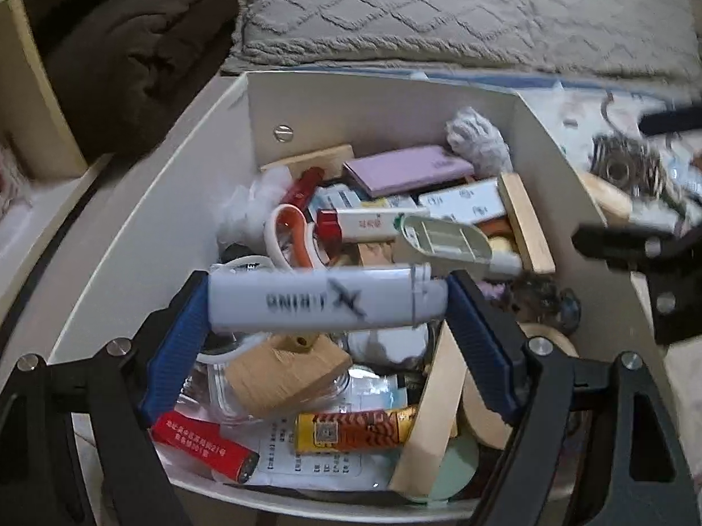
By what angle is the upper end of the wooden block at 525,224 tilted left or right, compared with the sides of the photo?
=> Left by 20 degrees
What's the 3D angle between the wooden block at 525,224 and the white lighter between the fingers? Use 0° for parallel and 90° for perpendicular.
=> 82 degrees
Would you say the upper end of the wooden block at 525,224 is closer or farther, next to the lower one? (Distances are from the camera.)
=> Farther
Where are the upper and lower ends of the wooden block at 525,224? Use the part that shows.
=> 504,172 and 543,277
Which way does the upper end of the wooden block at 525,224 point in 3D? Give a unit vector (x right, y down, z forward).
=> x=0.05, y=-0.82, z=0.58
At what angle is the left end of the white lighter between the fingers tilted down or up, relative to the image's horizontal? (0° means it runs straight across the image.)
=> Down by 3 degrees
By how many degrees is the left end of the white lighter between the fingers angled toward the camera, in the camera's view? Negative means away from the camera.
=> 1
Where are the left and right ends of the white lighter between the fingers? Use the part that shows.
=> 208,302 and 447,291
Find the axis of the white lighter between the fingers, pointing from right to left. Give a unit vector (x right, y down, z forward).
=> x=-0.99, y=0.05, z=-0.09
